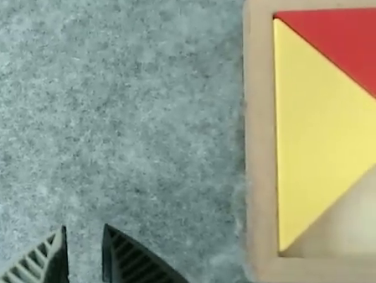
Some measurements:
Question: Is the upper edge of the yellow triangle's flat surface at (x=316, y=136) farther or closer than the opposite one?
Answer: farther

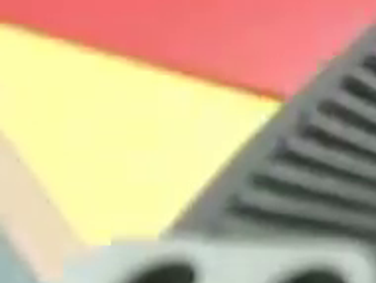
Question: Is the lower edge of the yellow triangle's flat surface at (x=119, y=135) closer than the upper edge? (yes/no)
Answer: no

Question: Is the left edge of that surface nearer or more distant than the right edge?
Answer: more distant

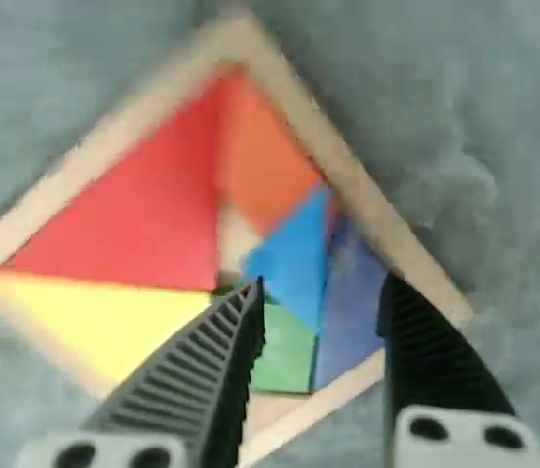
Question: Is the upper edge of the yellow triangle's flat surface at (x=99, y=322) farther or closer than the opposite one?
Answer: closer

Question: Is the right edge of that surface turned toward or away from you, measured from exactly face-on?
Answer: toward

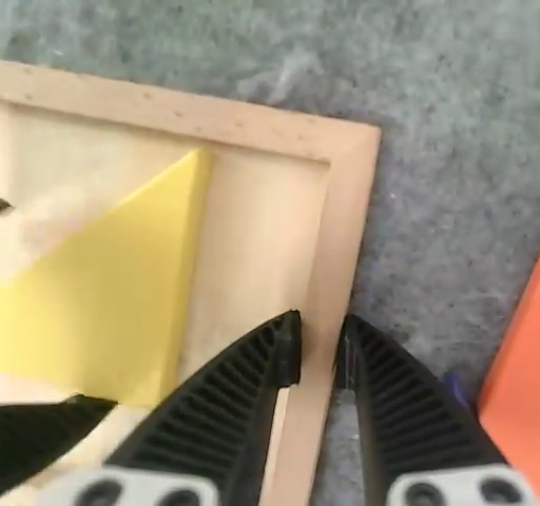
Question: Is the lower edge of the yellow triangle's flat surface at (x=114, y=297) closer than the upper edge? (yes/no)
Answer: no

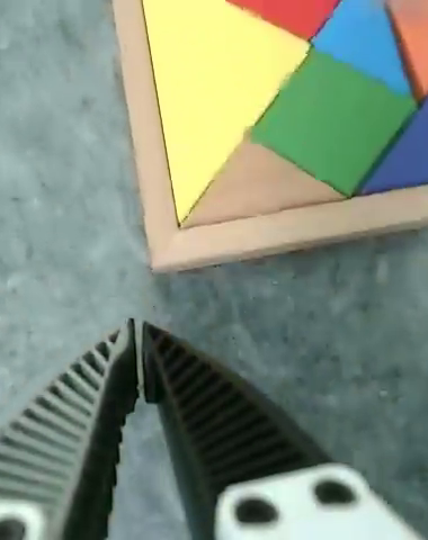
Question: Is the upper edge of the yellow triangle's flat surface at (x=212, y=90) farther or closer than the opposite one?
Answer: farther

